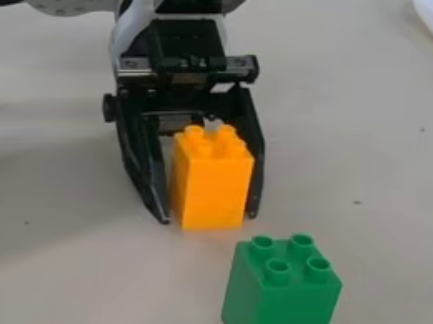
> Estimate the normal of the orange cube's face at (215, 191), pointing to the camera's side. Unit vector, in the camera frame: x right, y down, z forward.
(0.27, 0.41, -0.87)
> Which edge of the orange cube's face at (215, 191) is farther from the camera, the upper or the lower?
lower
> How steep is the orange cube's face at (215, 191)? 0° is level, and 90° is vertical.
87°
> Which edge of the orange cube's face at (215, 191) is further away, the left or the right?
right
